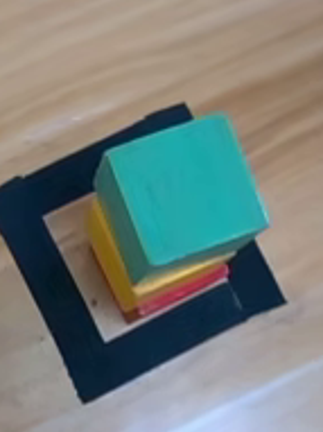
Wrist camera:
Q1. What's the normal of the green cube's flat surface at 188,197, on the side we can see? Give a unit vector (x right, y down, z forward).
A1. [0.12, -0.17, -0.98]

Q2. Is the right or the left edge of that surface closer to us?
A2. Left

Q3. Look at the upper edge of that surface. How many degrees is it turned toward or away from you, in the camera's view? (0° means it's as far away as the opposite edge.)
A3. 11 deg away

